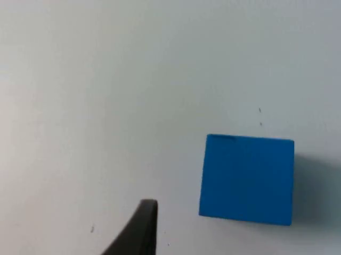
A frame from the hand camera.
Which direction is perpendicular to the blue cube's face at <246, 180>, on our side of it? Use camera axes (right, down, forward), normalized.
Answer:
x=-0.20, y=-0.24, z=-0.95
